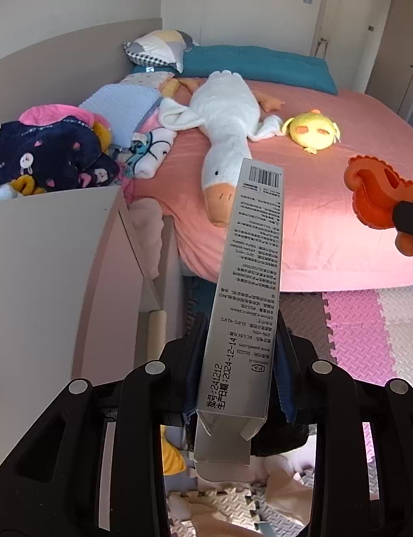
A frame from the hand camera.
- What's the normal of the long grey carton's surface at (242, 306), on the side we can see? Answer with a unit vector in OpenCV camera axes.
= x=0.12, y=-0.45, z=-0.89
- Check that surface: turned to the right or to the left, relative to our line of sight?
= right
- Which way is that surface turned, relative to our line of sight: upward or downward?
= up
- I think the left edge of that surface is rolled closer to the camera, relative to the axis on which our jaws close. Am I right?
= yes
